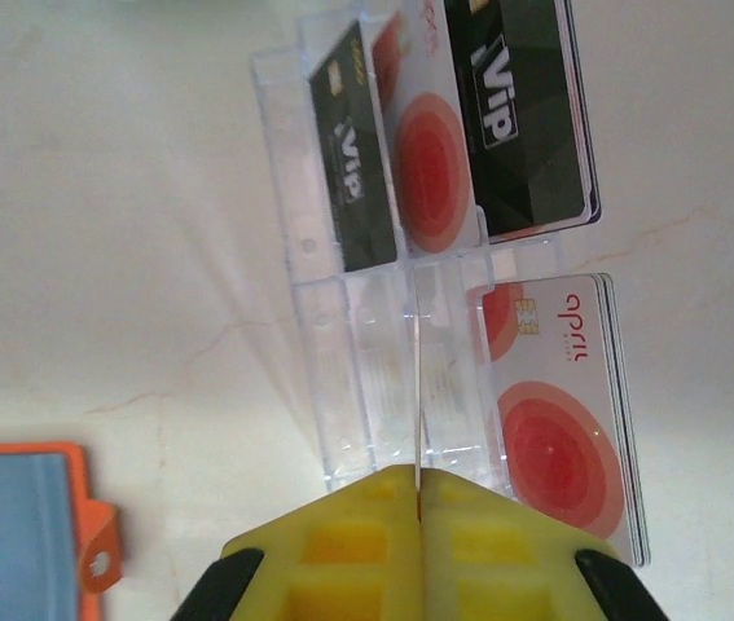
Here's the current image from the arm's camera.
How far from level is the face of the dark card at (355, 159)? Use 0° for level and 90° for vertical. 57 degrees
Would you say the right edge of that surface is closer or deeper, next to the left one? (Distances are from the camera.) Closer
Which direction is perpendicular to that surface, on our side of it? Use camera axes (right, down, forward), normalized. [-0.86, 0.15, -0.48]
